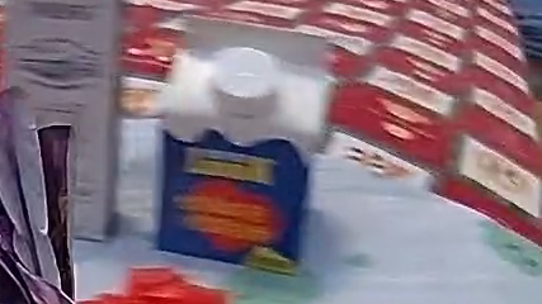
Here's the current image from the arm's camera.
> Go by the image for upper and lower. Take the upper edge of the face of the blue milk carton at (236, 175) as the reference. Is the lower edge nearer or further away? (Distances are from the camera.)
Further away
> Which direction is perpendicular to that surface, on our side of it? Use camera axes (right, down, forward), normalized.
(-0.09, 0.42, -0.90)
